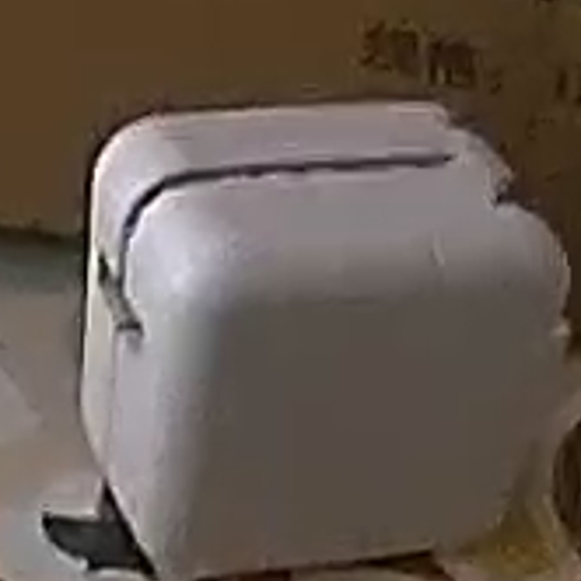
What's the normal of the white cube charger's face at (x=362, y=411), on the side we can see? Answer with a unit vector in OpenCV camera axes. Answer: [0.31, 0.61, -0.73]
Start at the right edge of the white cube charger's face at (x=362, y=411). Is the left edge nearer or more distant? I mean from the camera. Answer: nearer
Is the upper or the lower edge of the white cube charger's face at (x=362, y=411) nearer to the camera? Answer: upper
